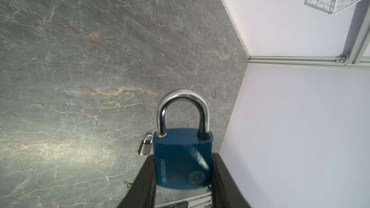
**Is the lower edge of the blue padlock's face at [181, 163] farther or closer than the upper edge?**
farther

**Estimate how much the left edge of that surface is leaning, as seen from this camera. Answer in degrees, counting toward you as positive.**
-2

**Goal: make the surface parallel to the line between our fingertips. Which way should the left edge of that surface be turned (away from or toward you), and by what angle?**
turn it 3° toward me

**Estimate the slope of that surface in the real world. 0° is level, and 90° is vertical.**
45°

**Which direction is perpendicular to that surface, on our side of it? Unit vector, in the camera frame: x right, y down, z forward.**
x=-0.01, y=0.39, z=-0.92

